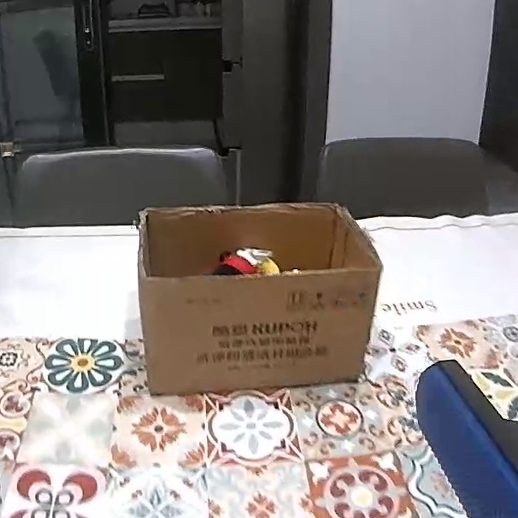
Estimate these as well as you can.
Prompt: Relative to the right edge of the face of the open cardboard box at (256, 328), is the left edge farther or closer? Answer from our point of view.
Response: Closer

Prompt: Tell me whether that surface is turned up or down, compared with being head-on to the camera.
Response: Down

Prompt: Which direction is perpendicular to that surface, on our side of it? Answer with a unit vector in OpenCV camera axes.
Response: x=0.14, y=0.53, z=-0.84

